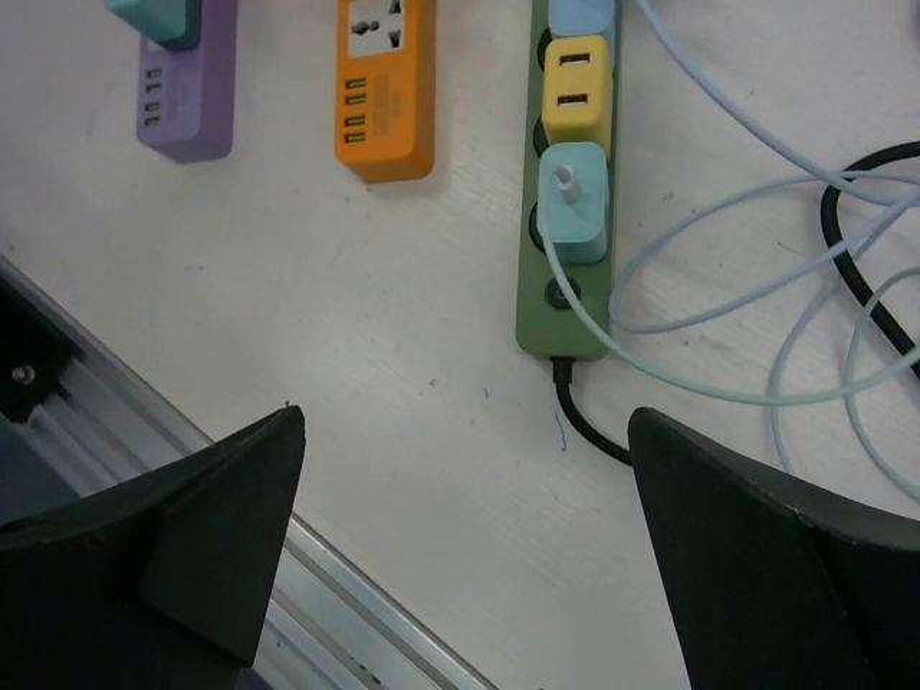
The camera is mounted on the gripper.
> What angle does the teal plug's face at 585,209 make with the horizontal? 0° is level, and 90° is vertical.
2 deg
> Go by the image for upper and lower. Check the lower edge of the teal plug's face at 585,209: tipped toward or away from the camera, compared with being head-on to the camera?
toward
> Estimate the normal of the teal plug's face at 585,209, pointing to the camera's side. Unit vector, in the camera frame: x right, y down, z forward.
[-0.31, -0.10, -0.94]
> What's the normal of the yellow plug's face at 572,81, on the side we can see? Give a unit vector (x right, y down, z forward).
[-0.29, -0.10, -0.95]
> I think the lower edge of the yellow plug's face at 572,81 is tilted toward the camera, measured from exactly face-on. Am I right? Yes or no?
yes
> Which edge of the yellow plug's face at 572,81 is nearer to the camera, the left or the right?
right
